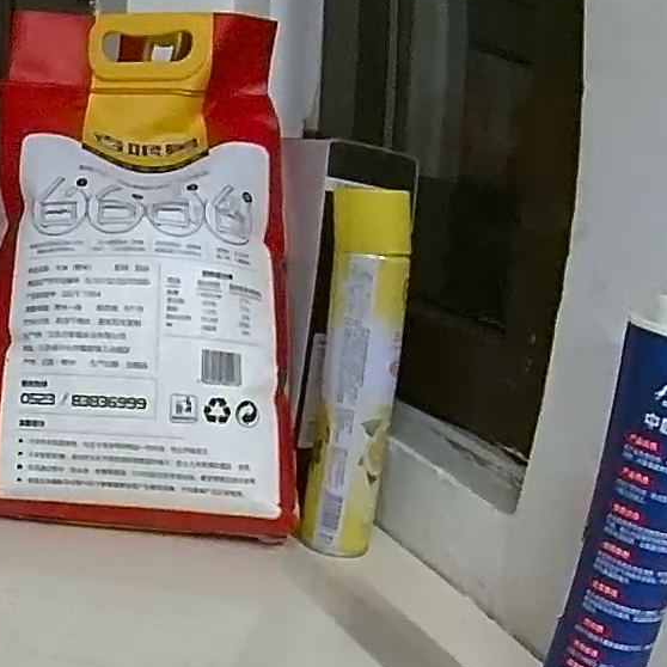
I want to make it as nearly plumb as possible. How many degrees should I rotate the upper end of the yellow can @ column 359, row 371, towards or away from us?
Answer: turn it towards us by 2 deg
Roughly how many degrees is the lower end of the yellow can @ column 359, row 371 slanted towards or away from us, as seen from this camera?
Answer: away by 9 deg
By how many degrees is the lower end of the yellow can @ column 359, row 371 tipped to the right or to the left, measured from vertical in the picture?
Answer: left by 6 deg
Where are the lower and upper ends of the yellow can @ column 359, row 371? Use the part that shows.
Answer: column 334, row 555 and column 374, row 187
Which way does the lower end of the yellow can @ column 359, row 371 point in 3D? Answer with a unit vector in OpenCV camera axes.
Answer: [-0.11, 0.99, 0.12]
